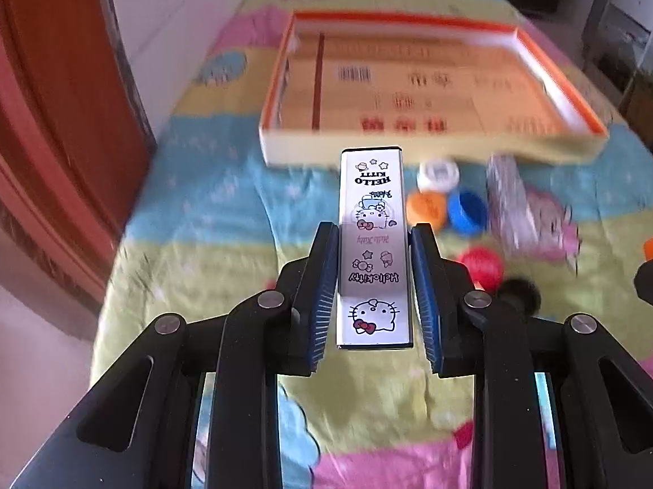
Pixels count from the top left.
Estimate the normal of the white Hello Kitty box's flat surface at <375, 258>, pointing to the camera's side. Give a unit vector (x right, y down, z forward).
(-0.10, -0.31, -0.94)

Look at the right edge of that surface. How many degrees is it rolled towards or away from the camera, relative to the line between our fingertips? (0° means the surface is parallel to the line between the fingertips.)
Away from the camera by 1 deg.

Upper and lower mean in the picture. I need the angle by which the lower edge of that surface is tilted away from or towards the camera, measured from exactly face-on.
Towards the camera by 16 deg.

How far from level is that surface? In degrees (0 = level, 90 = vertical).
13 deg.

